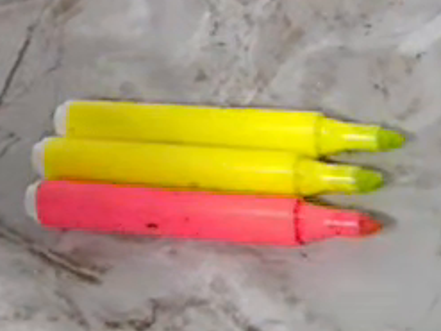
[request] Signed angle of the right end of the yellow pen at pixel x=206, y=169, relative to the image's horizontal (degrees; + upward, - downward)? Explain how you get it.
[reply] Ends: right x=383, y=181; left x=36, y=157
Result: -4
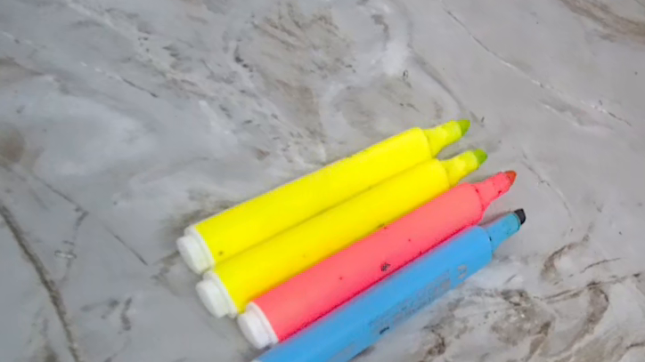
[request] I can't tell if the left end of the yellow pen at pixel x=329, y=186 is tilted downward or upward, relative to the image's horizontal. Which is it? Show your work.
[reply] Ends: left x=180, y=255; right x=468, y=121
Result: down
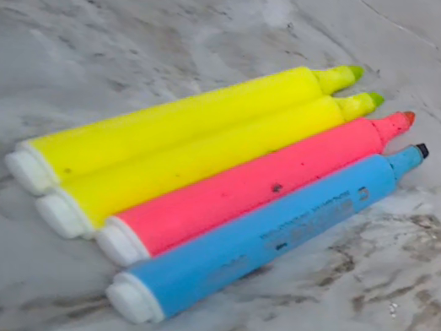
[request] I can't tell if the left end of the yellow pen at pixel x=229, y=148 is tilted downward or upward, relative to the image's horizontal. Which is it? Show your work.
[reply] Ends: left x=44, y=219; right x=378, y=93
Result: down
